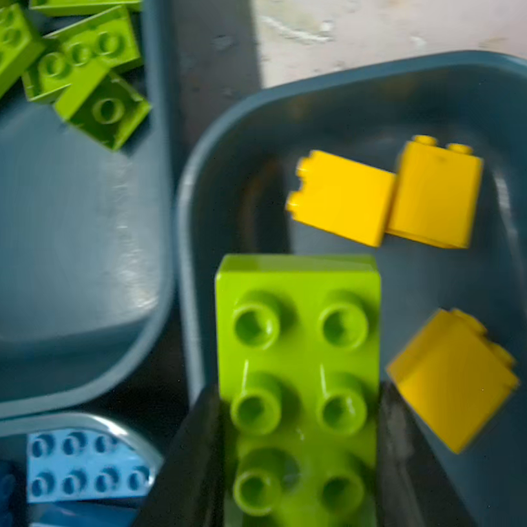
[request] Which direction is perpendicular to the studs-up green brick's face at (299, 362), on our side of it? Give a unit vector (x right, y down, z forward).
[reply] x=-0.04, y=0.21, z=-0.98
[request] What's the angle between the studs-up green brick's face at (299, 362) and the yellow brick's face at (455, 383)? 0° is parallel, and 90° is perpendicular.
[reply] 12 deg.
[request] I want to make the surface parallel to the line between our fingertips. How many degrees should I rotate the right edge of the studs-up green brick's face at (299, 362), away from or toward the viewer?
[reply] 0 deg.
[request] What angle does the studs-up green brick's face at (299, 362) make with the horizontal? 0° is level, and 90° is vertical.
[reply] 11 deg.
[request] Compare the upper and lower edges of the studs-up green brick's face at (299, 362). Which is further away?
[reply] Lower.
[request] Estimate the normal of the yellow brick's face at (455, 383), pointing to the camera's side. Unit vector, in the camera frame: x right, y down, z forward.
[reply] x=-0.16, y=0.05, z=-0.99
